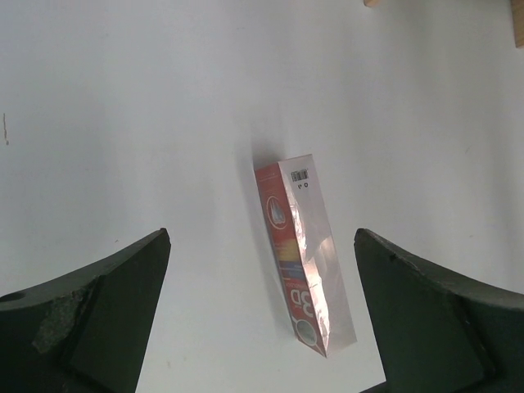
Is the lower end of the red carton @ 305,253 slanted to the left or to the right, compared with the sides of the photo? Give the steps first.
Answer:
Ends: lower 330,355; upper 282,160
Result: right
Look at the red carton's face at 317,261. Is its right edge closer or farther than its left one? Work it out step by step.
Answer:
Normal (right, down, forward): [0.43, -0.08, -0.90]
Result: farther
